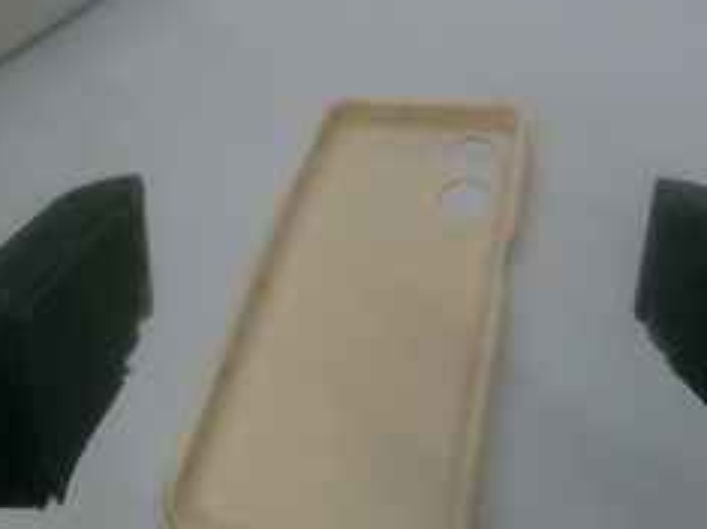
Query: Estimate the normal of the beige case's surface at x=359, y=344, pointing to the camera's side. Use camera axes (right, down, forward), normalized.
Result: x=-0.18, y=-0.55, z=-0.81
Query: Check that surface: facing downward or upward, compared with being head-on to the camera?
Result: up
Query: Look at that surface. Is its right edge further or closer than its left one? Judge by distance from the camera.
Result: closer
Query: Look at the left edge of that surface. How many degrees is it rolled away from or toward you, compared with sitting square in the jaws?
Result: away by 12°
